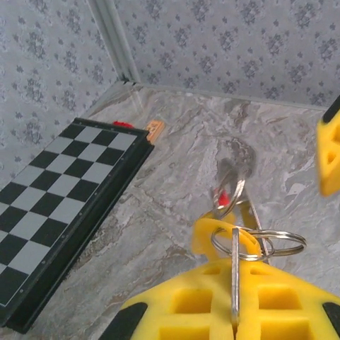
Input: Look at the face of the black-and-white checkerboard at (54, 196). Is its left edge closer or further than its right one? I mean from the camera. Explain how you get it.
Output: Normal (right, down, forward): (-0.22, -0.65, -0.72)
Result: further
